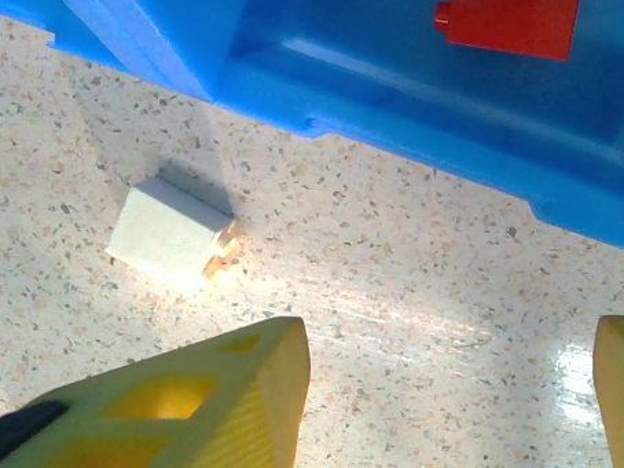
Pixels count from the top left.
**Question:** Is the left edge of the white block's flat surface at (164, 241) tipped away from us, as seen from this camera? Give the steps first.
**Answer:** Normal (right, down, forward): (-0.29, 0.35, -0.89)
Result: Yes.

